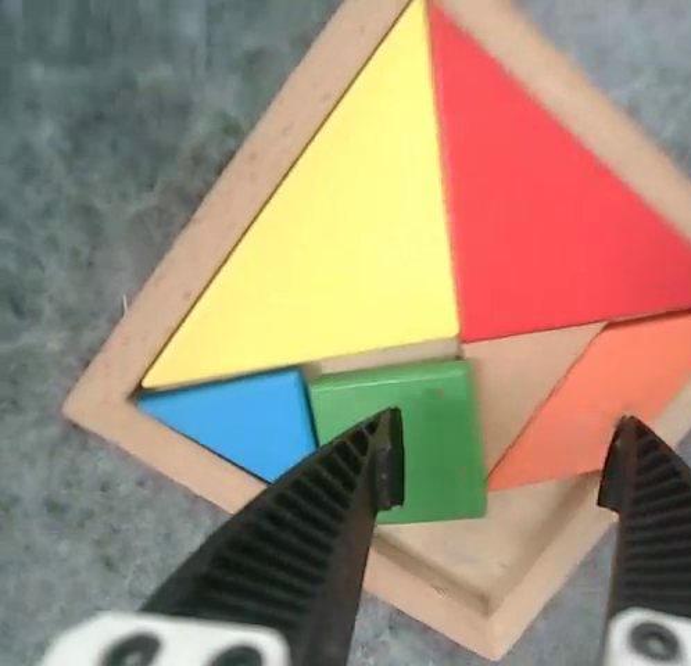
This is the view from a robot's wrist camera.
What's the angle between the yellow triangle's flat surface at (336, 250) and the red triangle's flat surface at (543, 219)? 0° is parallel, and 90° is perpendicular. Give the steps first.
Normal (right, down, forward): x=-0.02, y=0.23, z=-0.97
Other normal: x=-0.01, y=0.21, z=-0.98
Result: 1 degree

